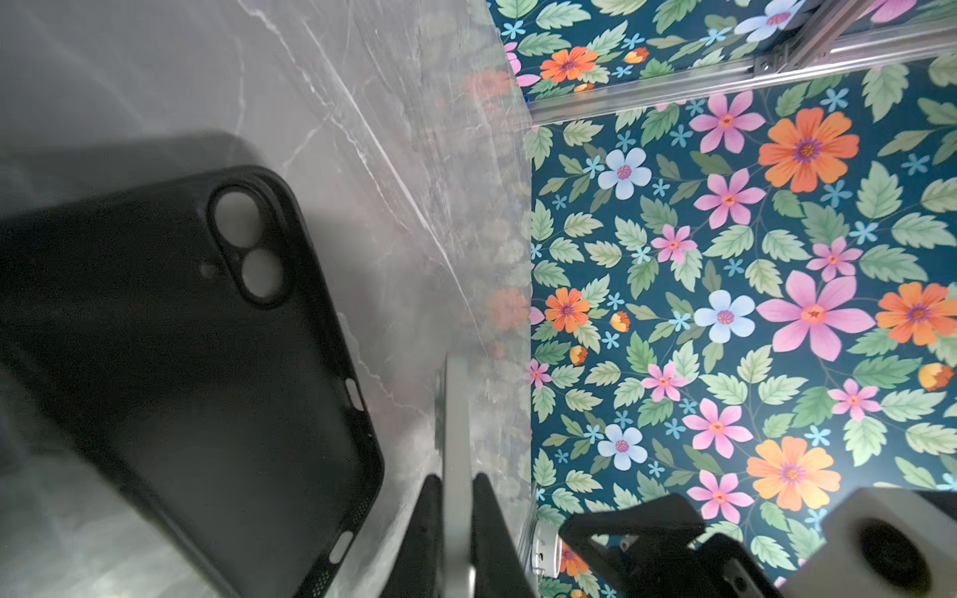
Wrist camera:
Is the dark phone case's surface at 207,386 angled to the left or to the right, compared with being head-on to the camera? right
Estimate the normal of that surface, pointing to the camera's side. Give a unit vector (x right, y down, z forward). [0.95, 0.02, -0.30]
